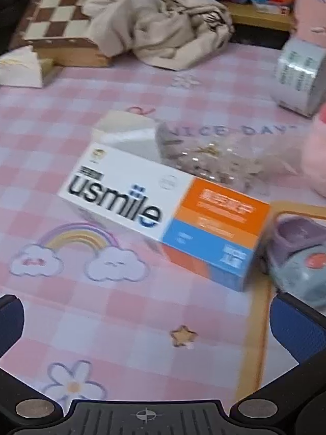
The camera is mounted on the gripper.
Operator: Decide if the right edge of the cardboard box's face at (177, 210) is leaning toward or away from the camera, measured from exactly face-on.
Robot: toward the camera
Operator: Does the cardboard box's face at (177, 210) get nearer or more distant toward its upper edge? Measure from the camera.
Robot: more distant
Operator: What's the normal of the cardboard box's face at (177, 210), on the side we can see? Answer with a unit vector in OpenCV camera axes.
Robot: (-0.19, -0.41, -0.89)
